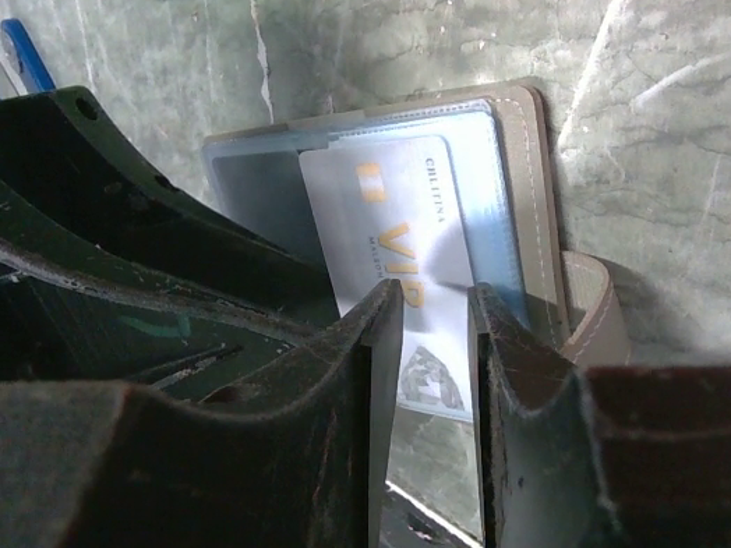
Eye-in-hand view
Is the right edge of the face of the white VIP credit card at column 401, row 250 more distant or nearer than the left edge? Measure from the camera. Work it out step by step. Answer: Normal (right, down, forward): (-0.63, 0.44, -0.64)
Result: Nearer.
